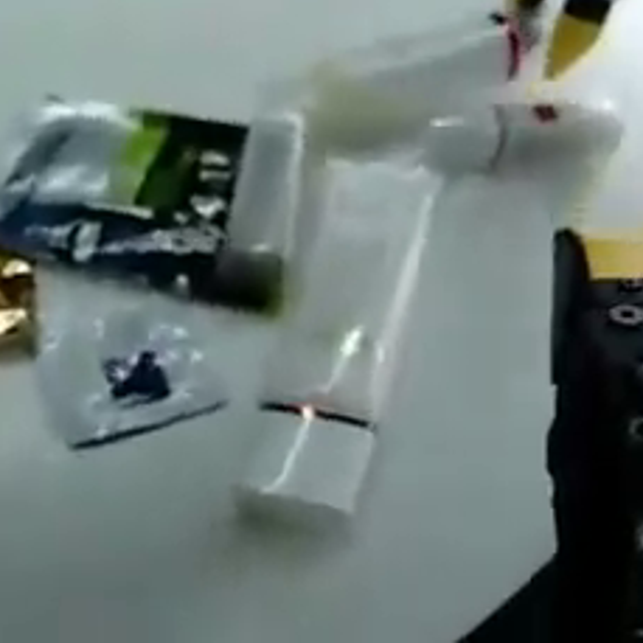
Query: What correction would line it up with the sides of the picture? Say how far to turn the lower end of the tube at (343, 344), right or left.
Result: Turn it 17° right
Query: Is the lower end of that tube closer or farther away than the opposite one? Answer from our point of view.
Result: Closer
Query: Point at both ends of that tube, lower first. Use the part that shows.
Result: (281, 520) and (389, 161)
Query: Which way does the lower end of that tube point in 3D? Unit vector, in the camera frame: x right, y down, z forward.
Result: (-0.23, 0.76, -0.61)
